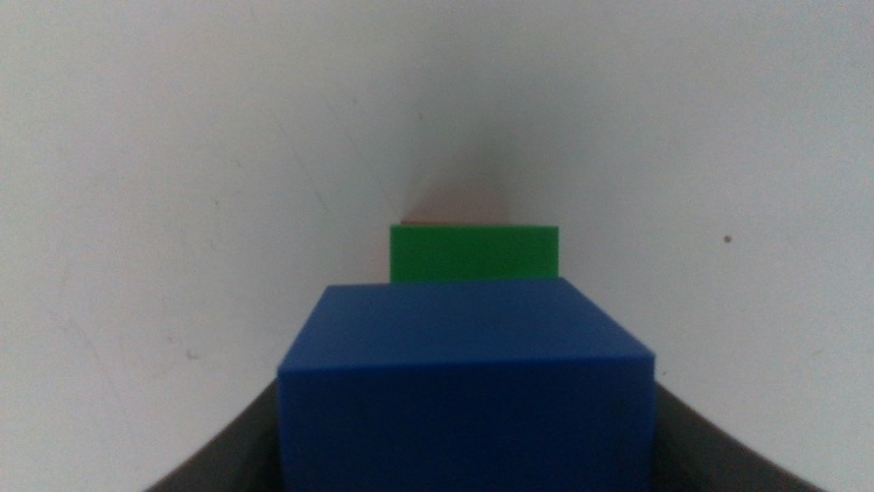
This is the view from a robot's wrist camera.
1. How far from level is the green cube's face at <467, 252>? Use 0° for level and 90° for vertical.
4°
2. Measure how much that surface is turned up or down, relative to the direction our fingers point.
16° up
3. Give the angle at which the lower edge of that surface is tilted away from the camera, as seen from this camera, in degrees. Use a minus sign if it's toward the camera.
6
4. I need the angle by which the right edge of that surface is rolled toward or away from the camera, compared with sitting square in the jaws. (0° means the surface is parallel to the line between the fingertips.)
0°
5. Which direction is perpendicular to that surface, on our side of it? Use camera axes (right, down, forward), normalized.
[-0.01, 0.10, -1.00]
